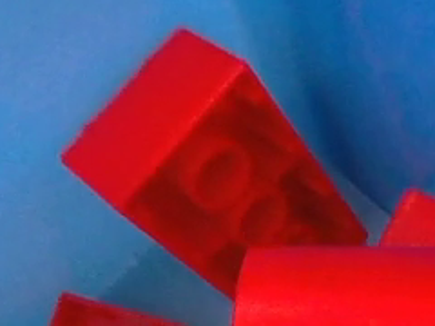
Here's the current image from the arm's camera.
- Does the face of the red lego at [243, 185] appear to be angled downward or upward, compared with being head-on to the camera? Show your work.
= Normal (right, down, forward): x=0.56, y=0.51, z=-0.65
Result: Downward
